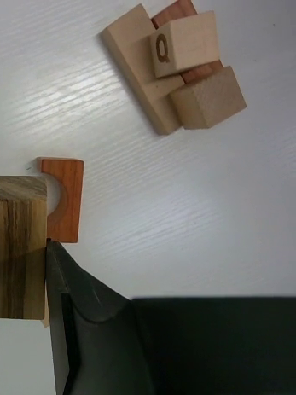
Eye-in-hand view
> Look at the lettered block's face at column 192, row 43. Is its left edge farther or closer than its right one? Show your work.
Normal (right, down, forward): (0.40, 0.17, -0.90)
Result: closer
